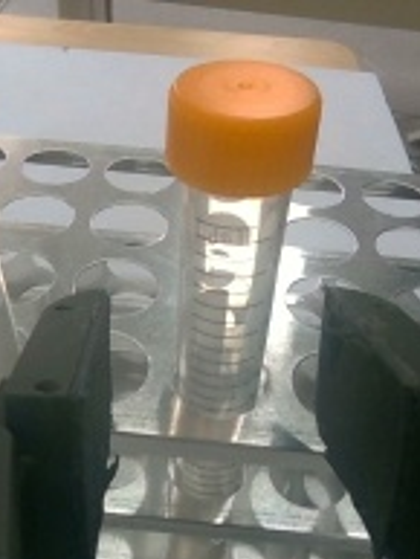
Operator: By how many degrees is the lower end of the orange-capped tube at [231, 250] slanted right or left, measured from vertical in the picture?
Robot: 6° left
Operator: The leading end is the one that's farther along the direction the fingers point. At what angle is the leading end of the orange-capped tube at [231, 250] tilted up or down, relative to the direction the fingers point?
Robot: 61° down
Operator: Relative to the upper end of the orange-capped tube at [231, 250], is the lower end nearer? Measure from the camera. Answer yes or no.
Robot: no
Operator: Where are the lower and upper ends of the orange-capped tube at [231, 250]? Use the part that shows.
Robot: [213, 424] and [251, 61]
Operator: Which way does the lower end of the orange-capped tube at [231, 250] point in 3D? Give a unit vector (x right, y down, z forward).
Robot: (-0.06, 0.76, 0.65)
